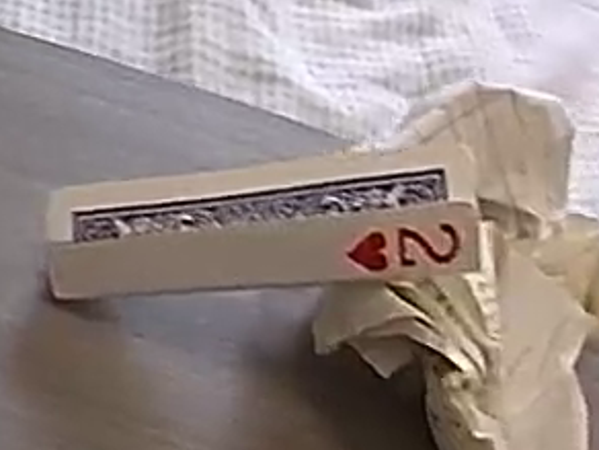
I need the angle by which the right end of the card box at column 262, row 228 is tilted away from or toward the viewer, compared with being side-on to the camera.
9° toward the viewer.
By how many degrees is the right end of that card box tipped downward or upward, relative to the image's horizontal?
7° upward.
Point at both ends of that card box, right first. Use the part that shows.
column 478, row 200 and column 42, row 253
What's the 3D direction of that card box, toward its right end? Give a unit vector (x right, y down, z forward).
[0.99, -0.10, -0.11]
